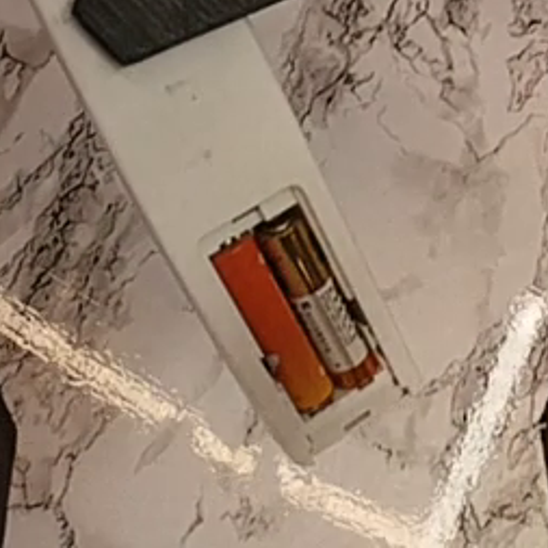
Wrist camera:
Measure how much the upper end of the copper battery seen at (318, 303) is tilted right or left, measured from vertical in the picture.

left by 28°

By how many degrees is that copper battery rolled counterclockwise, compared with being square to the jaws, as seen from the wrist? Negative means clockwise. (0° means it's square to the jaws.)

25

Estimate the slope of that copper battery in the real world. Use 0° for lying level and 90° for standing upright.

30°

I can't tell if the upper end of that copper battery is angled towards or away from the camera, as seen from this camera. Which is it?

towards

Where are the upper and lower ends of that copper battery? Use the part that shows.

(275, 219) and (362, 386)

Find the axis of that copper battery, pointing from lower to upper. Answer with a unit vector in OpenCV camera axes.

x=-0.43, y=-0.82, z=-0.39

